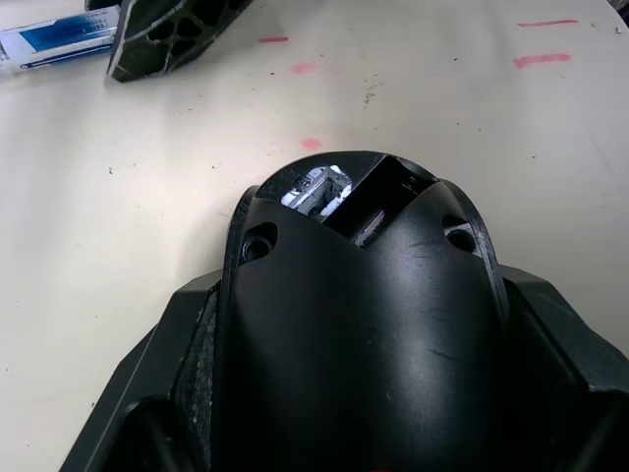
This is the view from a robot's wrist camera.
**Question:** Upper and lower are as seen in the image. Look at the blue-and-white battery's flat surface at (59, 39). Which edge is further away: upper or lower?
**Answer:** the lower edge

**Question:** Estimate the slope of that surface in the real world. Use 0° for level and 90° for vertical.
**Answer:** 61 degrees

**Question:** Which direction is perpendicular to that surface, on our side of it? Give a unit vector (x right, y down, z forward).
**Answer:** (0.16, 0.55, -0.82)

